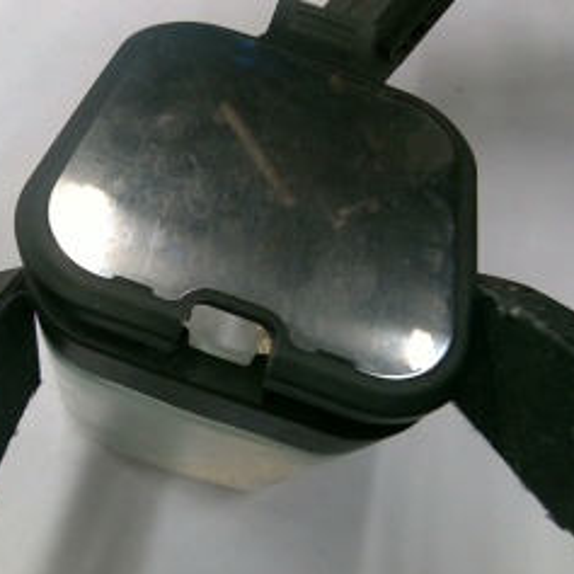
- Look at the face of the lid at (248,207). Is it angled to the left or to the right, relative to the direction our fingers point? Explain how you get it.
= Normal (right, down, forward): [0.29, -0.44, -0.85]
Fingers: [-0.18, -0.29, 0.94]
Result: to the right
